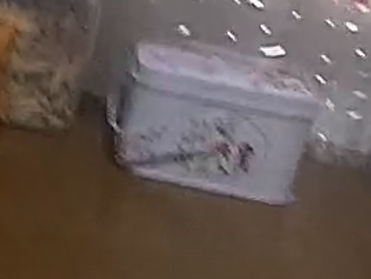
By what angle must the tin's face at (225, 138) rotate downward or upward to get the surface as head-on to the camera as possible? Turn it up by 16°.
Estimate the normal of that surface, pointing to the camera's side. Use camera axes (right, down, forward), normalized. [0.07, 0.28, -0.96]
